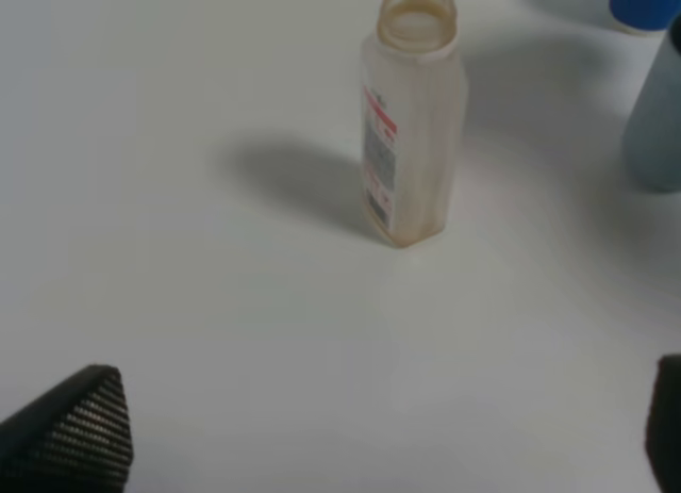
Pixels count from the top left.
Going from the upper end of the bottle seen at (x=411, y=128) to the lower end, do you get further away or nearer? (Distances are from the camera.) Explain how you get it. Ends: lower (x=407, y=246); upper (x=415, y=0)
Axis, upper to lower (right, down, forward): (0.06, 0.64, 0.77)
Result: further away
